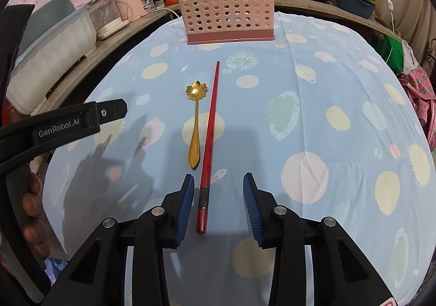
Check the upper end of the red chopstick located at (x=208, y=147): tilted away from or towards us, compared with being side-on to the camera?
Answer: away
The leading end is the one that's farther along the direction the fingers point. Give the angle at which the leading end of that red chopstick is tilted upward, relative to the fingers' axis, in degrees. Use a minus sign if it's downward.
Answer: 40
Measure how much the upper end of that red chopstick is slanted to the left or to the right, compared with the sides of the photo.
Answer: right by 6 degrees
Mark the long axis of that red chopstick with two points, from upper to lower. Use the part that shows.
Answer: (x=218, y=61) and (x=200, y=233)
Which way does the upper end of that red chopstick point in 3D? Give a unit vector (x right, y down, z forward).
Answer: [0.06, -0.86, 0.50]
